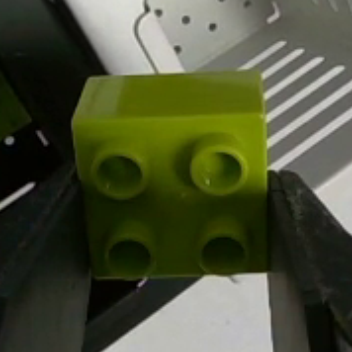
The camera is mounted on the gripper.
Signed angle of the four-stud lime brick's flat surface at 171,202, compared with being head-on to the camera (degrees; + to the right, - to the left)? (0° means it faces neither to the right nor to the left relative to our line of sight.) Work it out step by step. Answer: Normal (right, down, forward): x=-0.02, y=0.48, z=-0.88
Result: -2
